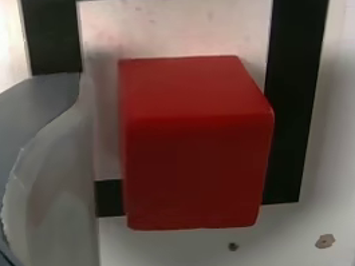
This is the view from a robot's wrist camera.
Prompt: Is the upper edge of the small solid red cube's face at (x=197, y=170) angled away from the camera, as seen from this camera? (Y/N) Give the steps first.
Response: Normal (right, down, forward): [0.15, 0.48, -0.87]
Result: N

